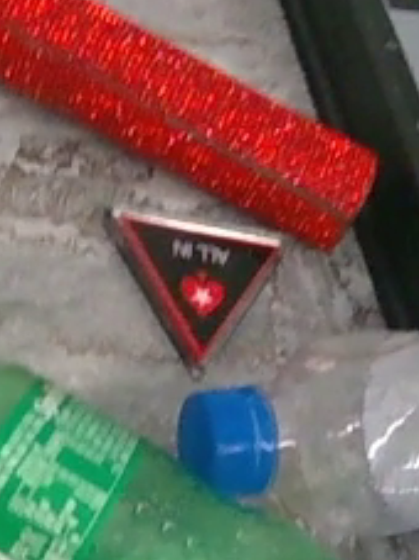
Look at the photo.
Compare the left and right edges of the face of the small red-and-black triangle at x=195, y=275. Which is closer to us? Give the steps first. Normal (right, down, forward): x=0.34, y=-0.53, z=-0.78
Result: left
